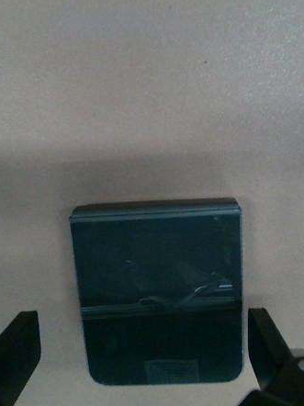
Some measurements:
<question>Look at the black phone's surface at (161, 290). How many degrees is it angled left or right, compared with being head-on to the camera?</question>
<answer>left by 1 degree</answer>
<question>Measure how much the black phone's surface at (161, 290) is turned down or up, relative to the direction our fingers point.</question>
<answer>down by 5 degrees</answer>
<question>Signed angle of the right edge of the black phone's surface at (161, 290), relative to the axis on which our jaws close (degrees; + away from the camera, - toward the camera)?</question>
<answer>-1</answer>
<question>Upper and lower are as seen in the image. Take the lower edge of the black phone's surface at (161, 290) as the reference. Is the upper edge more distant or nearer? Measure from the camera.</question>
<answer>nearer</answer>
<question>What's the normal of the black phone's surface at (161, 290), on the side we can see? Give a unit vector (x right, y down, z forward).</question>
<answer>[-0.05, 0.24, -0.97]</answer>
